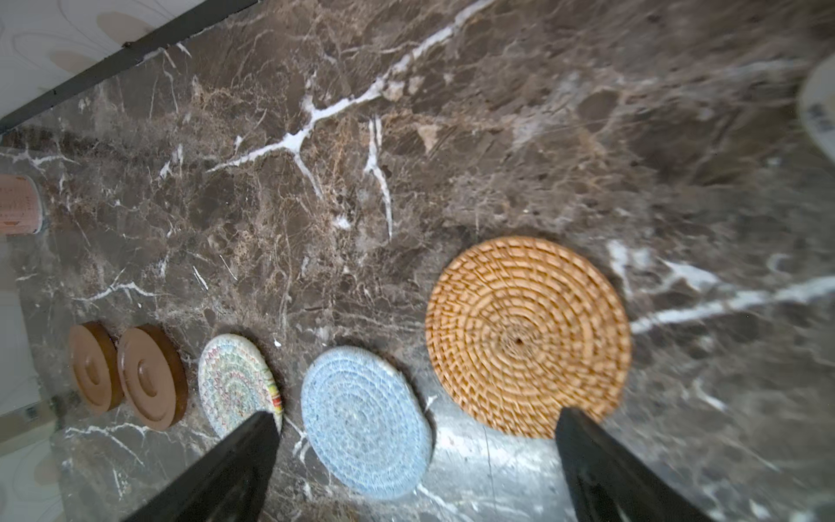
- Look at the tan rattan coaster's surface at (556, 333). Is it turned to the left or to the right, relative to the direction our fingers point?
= left
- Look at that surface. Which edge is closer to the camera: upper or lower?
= upper
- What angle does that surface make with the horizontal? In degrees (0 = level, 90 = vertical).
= 1°
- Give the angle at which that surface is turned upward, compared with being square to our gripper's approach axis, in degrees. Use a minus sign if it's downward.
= 19
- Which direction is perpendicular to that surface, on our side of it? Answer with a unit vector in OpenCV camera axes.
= [-0.38, 0.12, -0.92]
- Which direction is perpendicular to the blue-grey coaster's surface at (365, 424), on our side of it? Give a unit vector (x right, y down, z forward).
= [-0.38, 0.13, -0.91]
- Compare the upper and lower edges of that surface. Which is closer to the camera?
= upper
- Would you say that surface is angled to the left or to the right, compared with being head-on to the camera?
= left
